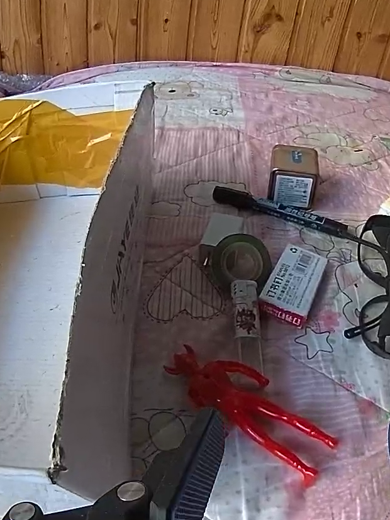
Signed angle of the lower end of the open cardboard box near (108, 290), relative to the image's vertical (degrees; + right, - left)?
-7
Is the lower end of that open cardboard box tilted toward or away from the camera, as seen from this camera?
toward
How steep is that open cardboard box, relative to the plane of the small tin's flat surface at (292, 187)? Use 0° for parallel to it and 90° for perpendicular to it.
77°
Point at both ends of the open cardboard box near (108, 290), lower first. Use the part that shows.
(101, 500) and (155, 85)
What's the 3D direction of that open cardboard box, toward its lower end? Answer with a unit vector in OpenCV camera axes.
x=0.00, y=0.80, z=-0.60
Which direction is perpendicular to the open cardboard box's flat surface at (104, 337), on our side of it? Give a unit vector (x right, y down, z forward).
x=1.00, y=0.00, z=-0.01
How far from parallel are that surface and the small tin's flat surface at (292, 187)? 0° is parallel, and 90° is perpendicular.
81°
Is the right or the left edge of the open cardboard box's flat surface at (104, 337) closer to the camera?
left
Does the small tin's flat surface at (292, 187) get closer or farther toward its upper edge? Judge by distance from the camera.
closer
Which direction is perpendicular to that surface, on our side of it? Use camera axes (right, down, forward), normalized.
x=-0.16, y=0.69, z=-0.71
